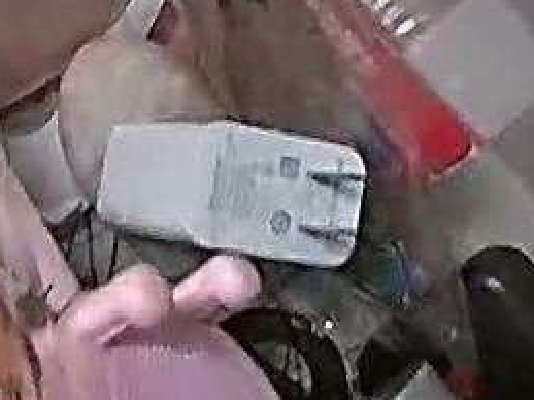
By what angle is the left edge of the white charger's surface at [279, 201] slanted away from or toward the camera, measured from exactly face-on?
toward the camera by 29 deg

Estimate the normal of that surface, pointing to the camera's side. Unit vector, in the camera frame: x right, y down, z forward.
(0.48, 0.05, -0.88)

